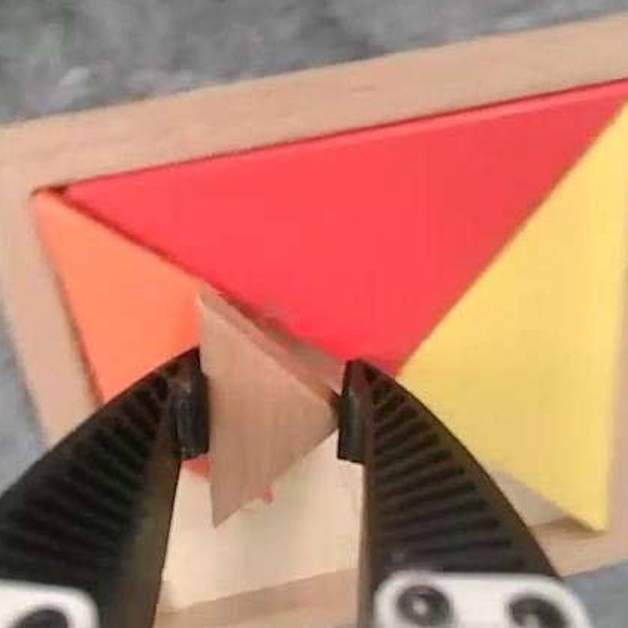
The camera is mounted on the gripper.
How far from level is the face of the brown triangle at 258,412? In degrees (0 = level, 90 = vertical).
24°
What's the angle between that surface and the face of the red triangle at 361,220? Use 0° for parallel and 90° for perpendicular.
24°
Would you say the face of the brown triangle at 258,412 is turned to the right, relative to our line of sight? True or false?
false
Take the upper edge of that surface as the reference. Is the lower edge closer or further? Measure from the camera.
further
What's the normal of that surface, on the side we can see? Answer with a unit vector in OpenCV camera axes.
x=-0.18, y=0.43, z=-0.89
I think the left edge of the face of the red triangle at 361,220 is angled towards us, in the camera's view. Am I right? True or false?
true
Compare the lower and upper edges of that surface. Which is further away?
lower
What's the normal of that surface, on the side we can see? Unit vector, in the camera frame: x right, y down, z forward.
x=0.23, y=0.43, z=-0.87
